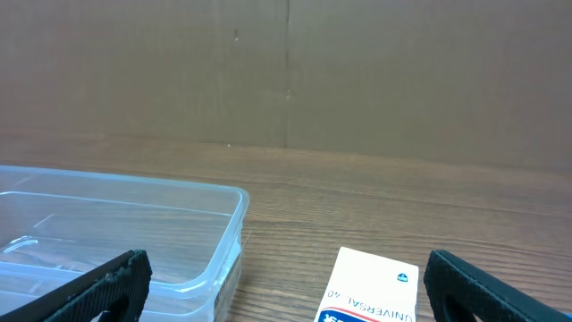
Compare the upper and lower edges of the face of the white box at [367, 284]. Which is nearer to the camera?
the lower edge
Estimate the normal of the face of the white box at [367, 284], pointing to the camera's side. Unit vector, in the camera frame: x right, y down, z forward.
x=0.00, y=-0.91, z=-0.41
